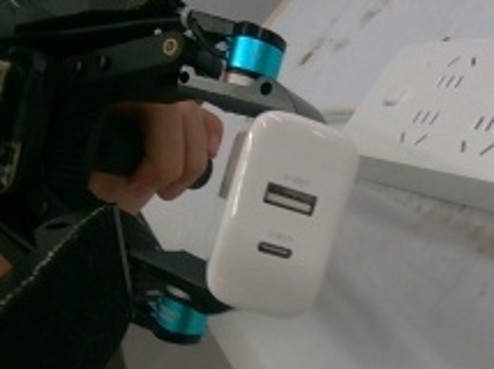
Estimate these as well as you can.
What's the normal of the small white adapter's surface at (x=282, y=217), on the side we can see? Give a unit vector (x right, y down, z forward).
[-0.02, 0.06, -1.00]
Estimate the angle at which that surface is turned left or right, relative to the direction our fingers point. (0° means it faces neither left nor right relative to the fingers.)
right by 6°
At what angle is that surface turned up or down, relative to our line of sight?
down by 7°
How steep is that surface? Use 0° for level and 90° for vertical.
65°
